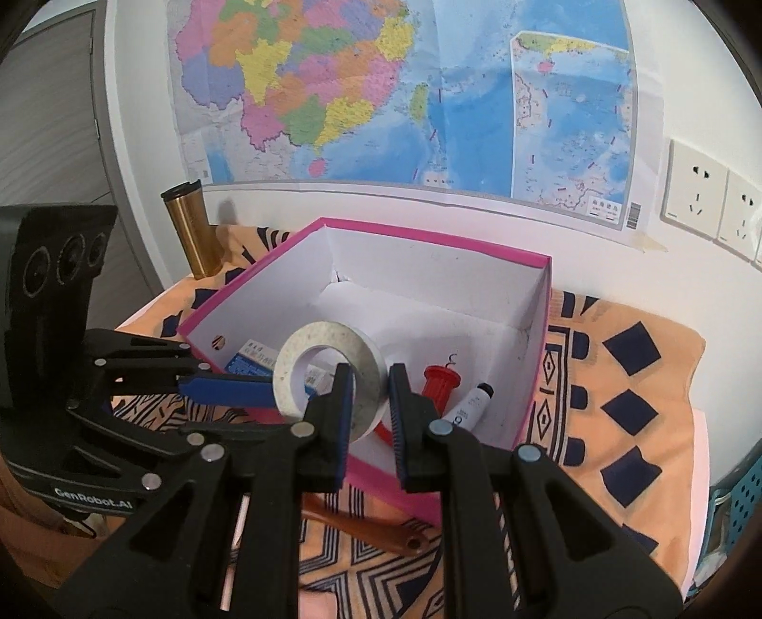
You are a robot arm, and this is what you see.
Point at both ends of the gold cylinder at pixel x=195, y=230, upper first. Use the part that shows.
x=179, y=184 and x=213, y=275
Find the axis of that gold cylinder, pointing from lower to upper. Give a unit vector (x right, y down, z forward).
x=-0.06, y=-0.74, z=-0.67
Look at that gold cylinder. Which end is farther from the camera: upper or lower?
Lower
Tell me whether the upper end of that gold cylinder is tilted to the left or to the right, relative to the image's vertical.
Left
